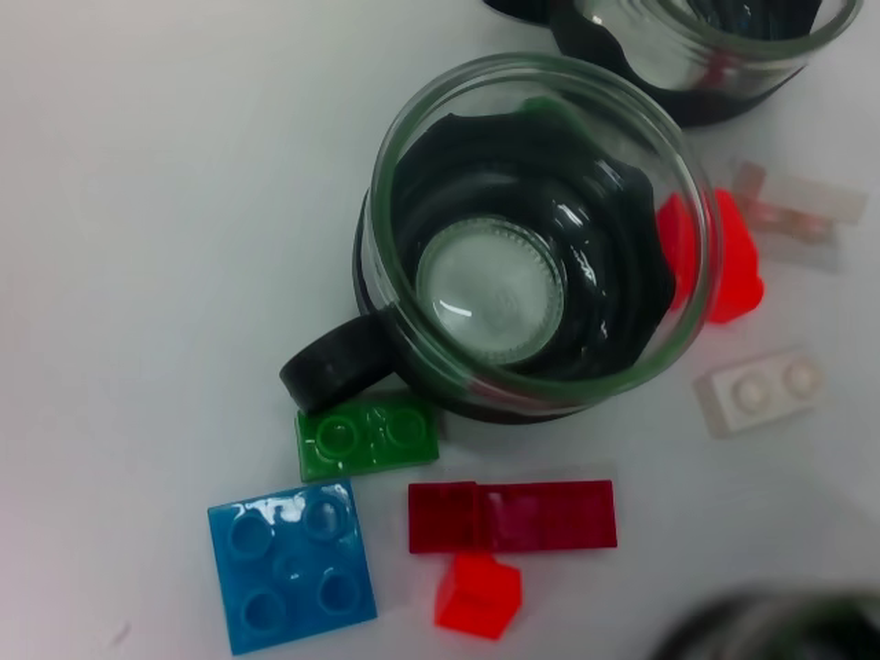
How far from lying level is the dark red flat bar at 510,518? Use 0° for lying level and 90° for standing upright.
8 deg
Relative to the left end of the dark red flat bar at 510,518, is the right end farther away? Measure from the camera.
yes
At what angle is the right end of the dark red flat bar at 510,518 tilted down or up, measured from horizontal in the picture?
up by 1 deg
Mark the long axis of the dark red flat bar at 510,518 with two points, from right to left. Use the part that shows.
614,517 and 407,519
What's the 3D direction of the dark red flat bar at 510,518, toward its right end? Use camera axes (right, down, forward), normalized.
x=1.00, y=0.01, z=0.08
